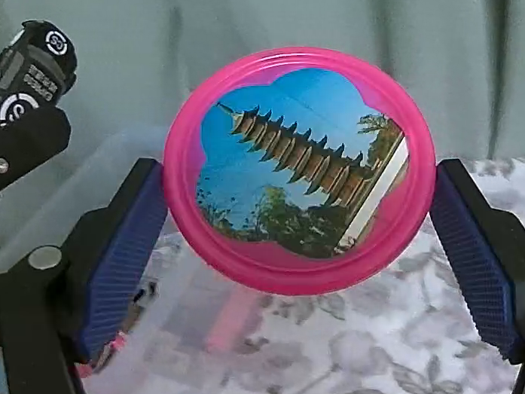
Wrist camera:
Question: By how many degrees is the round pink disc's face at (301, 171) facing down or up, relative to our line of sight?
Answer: 19° up

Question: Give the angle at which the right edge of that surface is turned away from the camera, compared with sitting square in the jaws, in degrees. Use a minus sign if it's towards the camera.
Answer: -3

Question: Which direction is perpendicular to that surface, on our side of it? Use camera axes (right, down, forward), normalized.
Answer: (-0.11, -0.27, -0.96)

